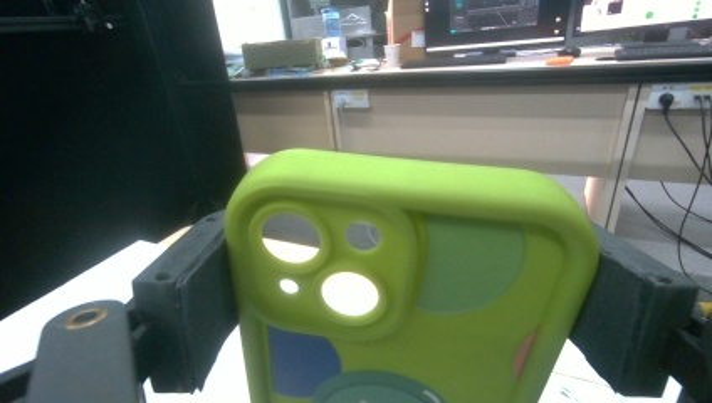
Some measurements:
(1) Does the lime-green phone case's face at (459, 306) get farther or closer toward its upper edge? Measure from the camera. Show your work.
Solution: Normal (right, down, forward): [-0.11, 0.36, -0.93]
Result: closer
